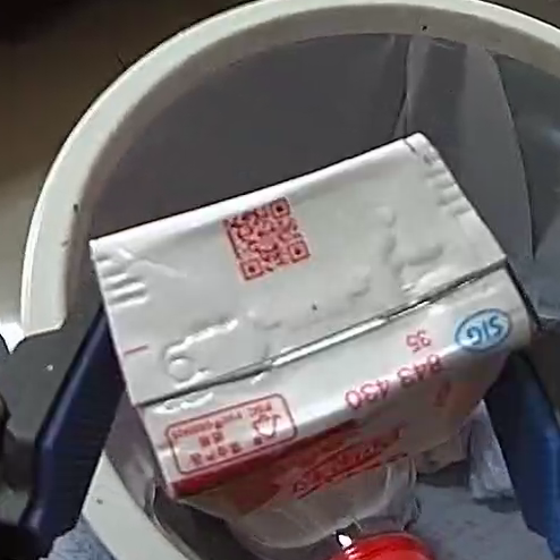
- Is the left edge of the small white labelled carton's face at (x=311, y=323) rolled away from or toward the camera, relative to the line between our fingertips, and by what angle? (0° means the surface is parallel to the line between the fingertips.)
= Away by 1 degree
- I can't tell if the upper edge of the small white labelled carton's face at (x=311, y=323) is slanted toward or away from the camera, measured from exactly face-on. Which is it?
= Away
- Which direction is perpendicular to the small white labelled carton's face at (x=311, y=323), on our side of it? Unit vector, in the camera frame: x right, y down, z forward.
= [-0.02, -0.37, -0.93]
